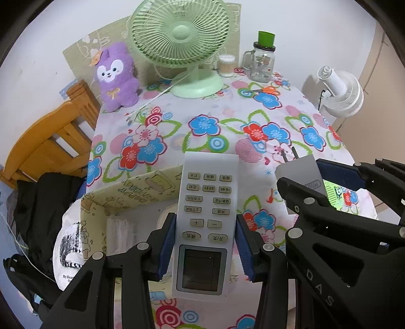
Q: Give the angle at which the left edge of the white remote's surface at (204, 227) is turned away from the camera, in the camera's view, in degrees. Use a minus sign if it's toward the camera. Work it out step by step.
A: Normal (right, down, forward): [-0.07, -0.34, -0.94]
Result: 4
